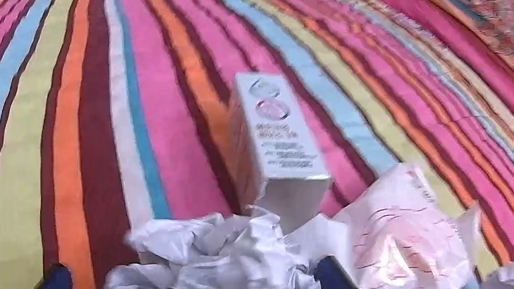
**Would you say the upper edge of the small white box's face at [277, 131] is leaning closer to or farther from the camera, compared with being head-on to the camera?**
Farther from the camera.

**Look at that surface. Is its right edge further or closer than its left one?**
Further.

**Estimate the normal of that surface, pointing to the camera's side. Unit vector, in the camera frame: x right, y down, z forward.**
[0.19, -0.73, -0.66]

